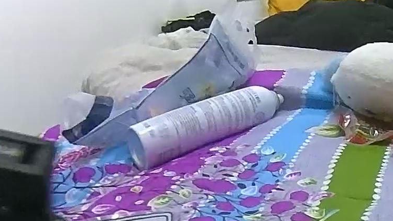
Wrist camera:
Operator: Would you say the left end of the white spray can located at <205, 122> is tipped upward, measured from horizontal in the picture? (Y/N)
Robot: N
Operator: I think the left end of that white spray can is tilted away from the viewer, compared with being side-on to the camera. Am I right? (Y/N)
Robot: N
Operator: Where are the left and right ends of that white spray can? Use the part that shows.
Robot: <131, 154> and <282, 96>
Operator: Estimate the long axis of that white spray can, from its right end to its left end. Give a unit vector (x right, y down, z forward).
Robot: (-0.83, 0.28, -0.48)
